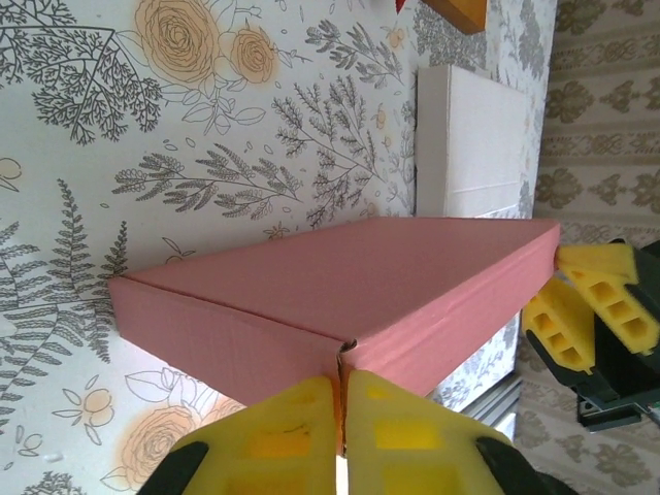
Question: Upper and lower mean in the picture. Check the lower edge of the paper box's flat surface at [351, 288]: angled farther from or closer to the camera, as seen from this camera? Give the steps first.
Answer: Normal (right, down, forward): x=-0.05, y=-0.98, z=-0.20
Result: closer

